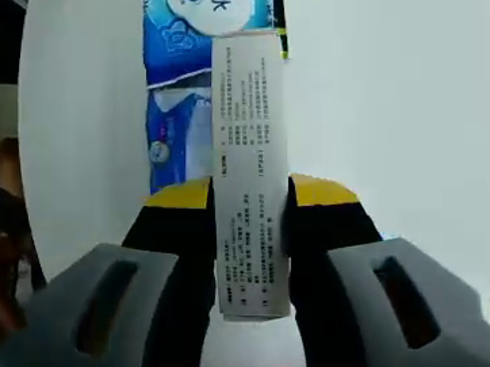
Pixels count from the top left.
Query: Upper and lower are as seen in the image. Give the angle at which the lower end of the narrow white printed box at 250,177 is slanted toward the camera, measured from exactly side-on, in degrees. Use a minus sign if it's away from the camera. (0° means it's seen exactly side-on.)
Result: -5
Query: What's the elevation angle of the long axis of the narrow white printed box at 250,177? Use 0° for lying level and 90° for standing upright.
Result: 7 degrees
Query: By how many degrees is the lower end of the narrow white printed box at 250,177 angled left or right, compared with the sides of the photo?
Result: right by 1 degree
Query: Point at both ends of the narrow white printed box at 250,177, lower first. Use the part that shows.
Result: 253,318 and 247,33
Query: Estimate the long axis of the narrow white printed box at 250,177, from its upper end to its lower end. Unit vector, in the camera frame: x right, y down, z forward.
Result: (0.02, 1.00, 0.09)
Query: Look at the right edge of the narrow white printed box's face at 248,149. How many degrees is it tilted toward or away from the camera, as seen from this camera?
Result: toward by 7 degrees
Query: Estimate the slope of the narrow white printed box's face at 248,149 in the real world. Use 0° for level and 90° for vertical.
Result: 9 degrees
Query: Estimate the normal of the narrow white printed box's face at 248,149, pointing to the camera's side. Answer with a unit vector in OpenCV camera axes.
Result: (-0.14, 0.08, -0.99)
